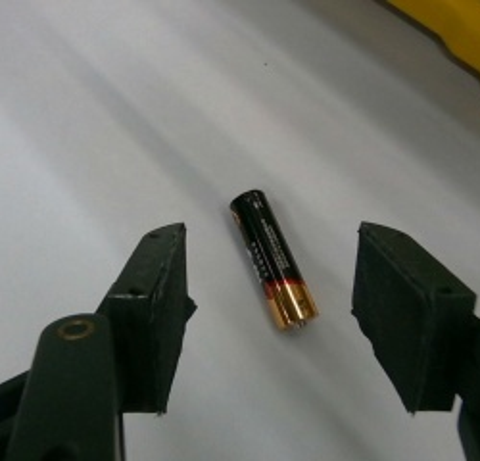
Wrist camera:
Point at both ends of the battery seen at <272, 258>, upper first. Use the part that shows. <245, 192> and <299, 325>
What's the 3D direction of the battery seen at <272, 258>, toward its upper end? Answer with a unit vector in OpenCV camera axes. [-0.34, -0.89, 0.31]
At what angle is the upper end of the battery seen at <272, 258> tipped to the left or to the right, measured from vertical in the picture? 22° left
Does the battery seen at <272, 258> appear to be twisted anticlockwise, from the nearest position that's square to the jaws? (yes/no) yes
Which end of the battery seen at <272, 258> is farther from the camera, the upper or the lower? upper
